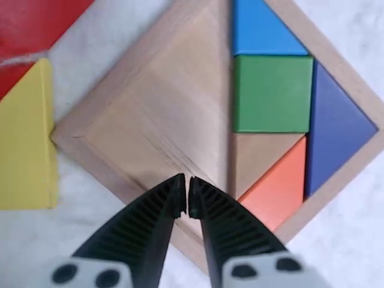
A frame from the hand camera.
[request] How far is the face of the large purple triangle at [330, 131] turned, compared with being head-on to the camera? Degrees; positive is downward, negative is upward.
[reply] 6
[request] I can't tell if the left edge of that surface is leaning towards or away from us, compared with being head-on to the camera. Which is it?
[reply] Towards us.
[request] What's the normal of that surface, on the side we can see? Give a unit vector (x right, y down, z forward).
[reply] [0.07, 0.12, -0.99]
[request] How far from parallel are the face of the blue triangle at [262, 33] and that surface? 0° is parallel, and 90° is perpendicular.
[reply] 2°.
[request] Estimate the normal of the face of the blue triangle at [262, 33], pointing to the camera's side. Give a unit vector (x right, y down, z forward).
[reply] [0.05, 0.09, -0.99]
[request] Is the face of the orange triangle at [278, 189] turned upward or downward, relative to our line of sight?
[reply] Downward.
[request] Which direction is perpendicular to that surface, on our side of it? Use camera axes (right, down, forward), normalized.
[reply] [0.06, 0.14, -0.99]
